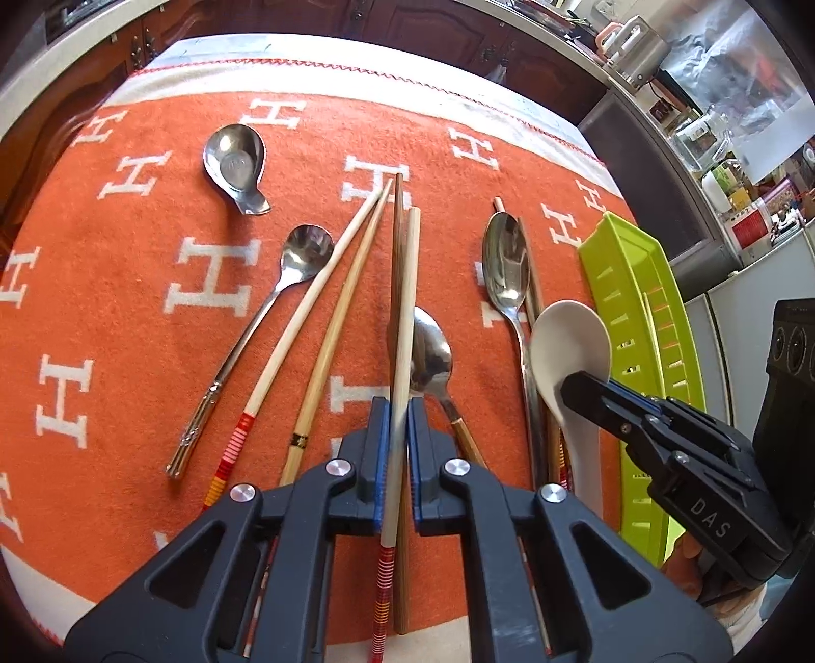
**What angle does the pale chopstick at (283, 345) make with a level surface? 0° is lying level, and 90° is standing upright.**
0°

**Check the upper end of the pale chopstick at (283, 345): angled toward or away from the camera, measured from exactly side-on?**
away

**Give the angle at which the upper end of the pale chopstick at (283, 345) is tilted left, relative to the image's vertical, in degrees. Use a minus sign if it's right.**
-28

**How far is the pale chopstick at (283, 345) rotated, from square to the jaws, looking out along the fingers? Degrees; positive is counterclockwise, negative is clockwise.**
-27

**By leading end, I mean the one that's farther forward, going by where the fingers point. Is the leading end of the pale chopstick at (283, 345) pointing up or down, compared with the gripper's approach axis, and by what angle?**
up by 47°

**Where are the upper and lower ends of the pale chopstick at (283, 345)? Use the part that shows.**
(380, 187) and (208, 510)

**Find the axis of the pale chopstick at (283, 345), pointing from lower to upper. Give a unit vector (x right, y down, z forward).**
x=0.34, y=-0.84, z=0.43

